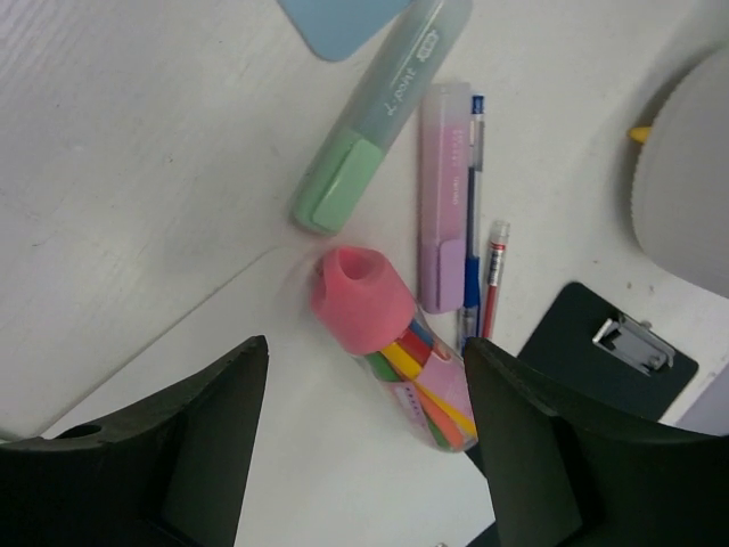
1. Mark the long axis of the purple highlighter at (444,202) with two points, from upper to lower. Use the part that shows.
(449,82) and (439,313)
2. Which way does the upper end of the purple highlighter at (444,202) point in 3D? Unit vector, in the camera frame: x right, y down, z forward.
x=-0.02, y=-0.93, z=-0.37
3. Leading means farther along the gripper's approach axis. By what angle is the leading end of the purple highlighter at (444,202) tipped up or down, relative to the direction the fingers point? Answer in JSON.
{"direction": "up", "degrees": 64}
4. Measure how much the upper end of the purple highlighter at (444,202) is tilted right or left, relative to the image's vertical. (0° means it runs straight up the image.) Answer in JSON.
{"direction": "right", "degrees": 2}
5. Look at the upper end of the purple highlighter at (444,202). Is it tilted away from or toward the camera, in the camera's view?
Toward.
